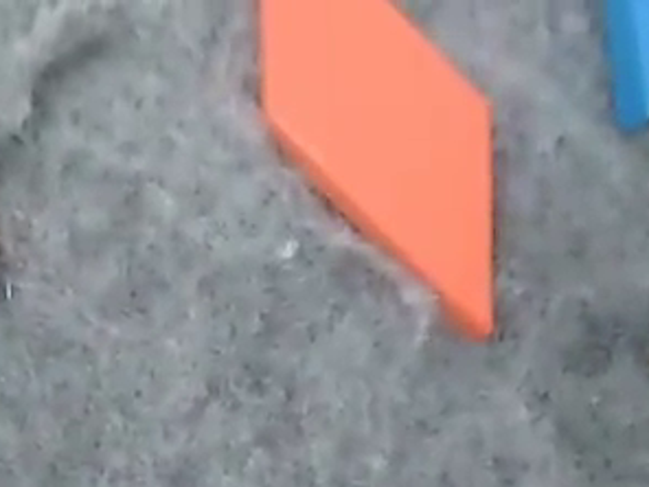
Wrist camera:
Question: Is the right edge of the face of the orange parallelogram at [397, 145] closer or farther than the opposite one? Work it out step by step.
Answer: Normal (right, down, forward): x=0.26, y=-0.21, z=-0.94
Result: farther

